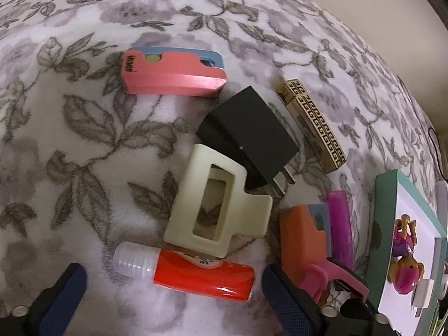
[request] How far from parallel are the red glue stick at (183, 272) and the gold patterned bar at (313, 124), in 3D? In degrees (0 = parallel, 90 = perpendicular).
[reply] 48 degrees
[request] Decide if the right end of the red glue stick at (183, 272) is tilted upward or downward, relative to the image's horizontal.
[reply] Downward
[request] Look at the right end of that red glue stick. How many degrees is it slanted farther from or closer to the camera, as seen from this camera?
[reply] 3 degrees farther from the camera
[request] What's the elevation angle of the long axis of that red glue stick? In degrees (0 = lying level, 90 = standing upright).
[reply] 8 degrees
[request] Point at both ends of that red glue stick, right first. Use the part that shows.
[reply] (252, 287) and (114, 252)
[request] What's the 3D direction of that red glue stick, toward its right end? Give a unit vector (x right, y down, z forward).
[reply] [0.96, 0.25, 0.10]
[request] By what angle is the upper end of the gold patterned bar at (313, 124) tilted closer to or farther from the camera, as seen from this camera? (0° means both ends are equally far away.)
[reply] 4 degrees farther from the camera
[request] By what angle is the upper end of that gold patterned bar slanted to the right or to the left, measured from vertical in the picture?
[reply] 31 degrees to the left
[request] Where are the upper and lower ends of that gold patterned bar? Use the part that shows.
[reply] (284, 81) and (337, 169)
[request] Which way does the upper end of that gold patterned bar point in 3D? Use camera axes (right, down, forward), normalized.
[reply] [-0.49, -0.87, 0.10]
